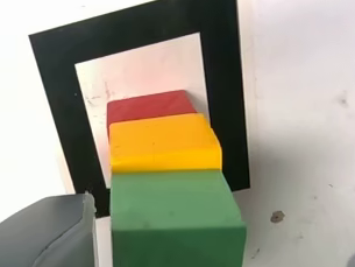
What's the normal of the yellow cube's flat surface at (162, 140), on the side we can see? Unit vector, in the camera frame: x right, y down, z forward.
(-0.03, -0.94, -0.33)
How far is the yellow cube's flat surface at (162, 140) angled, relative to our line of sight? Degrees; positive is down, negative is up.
-70
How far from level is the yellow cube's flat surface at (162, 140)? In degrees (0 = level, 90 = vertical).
89 deg
